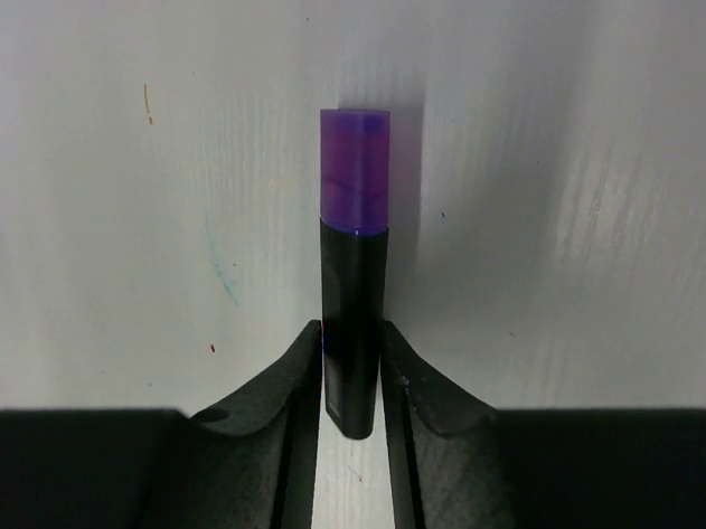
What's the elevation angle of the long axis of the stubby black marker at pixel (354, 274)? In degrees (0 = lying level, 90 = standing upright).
1 degree
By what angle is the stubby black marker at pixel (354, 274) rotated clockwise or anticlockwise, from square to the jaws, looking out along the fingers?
Clockwise by 1 degree
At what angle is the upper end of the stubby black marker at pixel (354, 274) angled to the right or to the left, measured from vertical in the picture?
Right by 1 degree
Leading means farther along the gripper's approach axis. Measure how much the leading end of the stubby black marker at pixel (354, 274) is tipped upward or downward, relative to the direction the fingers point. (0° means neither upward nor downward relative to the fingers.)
Up by 61 degrees
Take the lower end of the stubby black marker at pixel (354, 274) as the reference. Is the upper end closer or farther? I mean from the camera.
Closer
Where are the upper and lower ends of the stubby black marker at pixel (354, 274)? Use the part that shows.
(356, 110) and (351, 438)
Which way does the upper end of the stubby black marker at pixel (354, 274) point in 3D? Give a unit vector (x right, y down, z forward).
x=0.01, y=-0.94, z=-0.35
